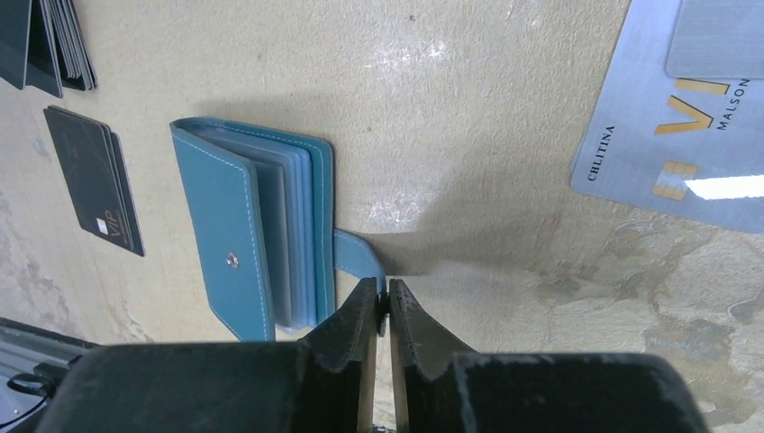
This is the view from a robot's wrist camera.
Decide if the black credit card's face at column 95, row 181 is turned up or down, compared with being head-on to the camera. Down
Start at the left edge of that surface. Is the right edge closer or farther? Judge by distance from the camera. Closer
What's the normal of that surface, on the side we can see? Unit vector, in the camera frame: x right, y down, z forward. x=-0.42, y=0.40, z=-0.82
